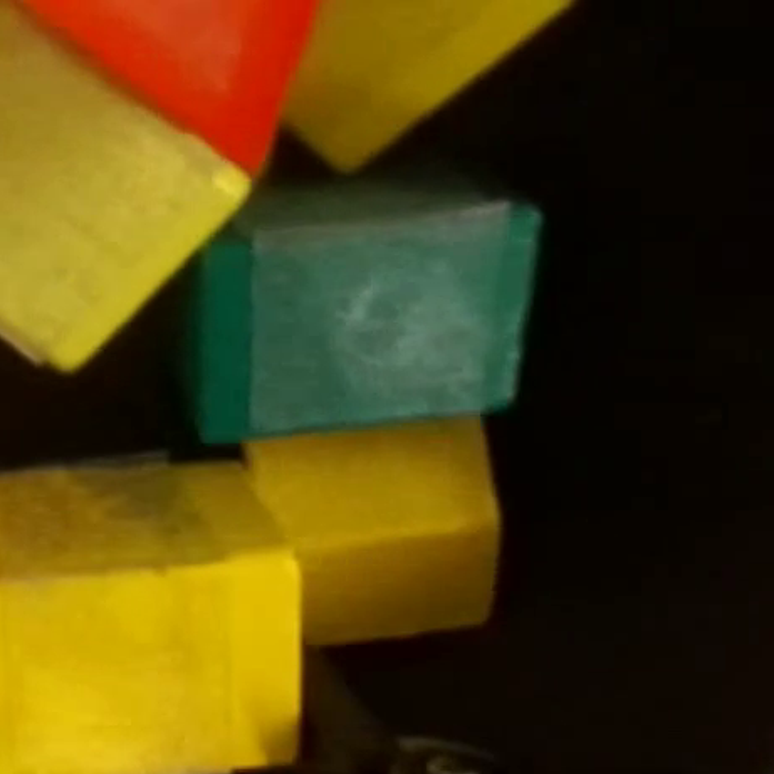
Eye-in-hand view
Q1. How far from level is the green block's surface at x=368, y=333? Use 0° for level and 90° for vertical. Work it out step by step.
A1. Normal (right, down, forward): x=0.40, y=0.31, z=-0.86
Up: x=0.32, y=0.38, z=-0.87
Result: 6 degrees

